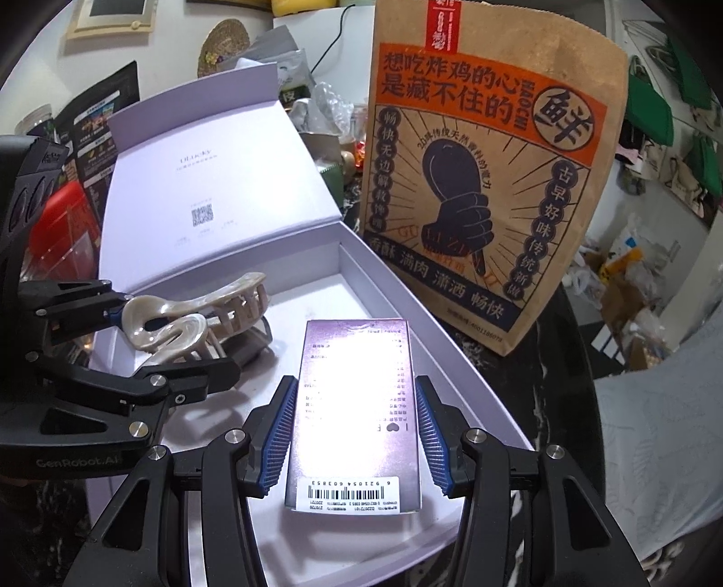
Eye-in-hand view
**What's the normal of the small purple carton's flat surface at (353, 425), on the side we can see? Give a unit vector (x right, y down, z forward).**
x=-0.01, y=-0.68, z=-0.73

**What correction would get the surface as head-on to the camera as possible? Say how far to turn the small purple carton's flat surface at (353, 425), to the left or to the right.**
turn it 2° to the right

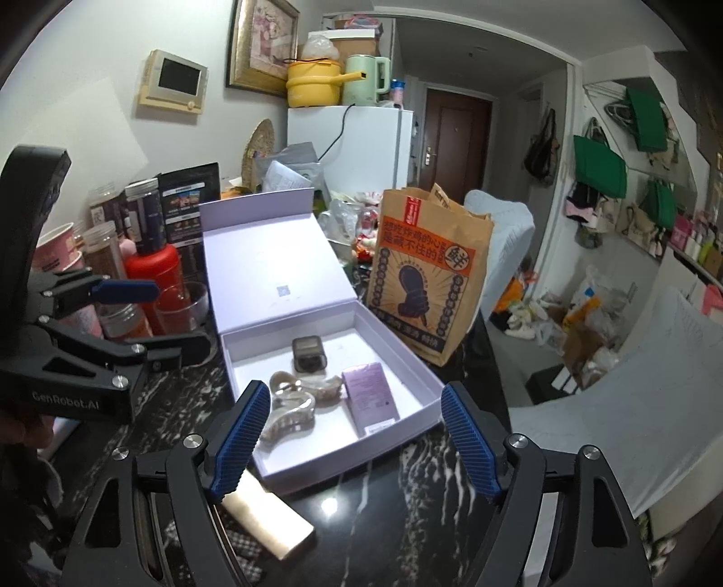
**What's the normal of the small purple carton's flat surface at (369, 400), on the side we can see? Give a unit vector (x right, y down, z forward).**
x=0.14, y=-0.62, z=-0.77

